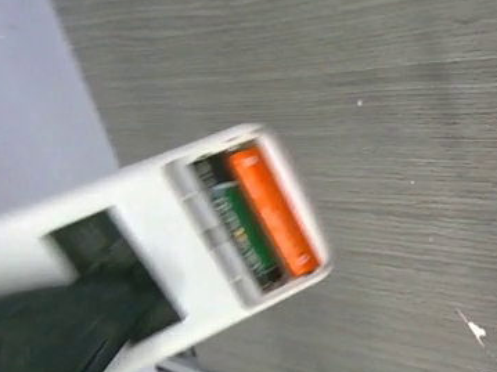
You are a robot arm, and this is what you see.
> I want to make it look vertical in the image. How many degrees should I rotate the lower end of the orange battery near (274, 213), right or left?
turn it left by 30°
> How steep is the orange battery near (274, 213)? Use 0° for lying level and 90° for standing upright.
5°
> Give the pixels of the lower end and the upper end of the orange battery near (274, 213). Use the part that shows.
(308, 273) and (238, 149)
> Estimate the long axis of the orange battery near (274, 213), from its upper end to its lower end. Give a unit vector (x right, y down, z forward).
x=0.45, y=0.89, z=-0.02
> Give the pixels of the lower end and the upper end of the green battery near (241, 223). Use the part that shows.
(274, 284) and (205, 158)
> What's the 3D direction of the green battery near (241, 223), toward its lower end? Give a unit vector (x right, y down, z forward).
x=0.42, y=0.91, z=0.00
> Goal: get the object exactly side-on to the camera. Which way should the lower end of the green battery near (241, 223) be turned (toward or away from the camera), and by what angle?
turn it toward the camera by 3°
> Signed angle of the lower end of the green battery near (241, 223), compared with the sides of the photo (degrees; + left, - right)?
-29
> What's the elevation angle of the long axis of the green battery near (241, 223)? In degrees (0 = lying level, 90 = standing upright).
4°
